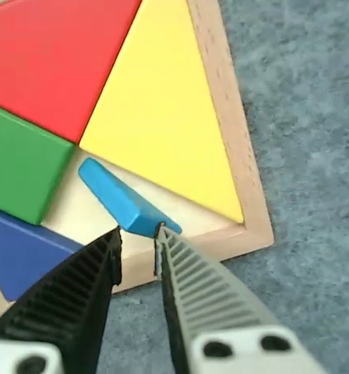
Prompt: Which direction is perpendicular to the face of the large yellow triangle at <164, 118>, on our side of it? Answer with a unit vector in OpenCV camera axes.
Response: [0.08, 0.31, -0.95]

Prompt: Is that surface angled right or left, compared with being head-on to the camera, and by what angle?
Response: 3 degrees right

